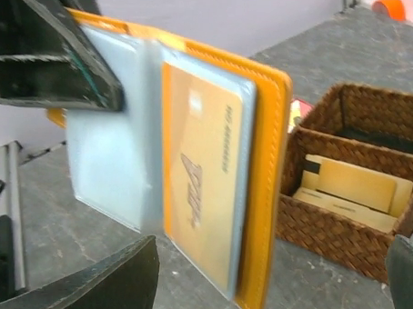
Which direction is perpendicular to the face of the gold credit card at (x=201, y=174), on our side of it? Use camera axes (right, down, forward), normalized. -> (-0.84, 0.17, -0.52)
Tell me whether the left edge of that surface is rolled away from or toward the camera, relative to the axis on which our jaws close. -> Away.
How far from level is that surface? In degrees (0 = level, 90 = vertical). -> 63°.
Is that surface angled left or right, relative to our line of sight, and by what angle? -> Left by 59°.
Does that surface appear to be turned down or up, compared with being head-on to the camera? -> Down.
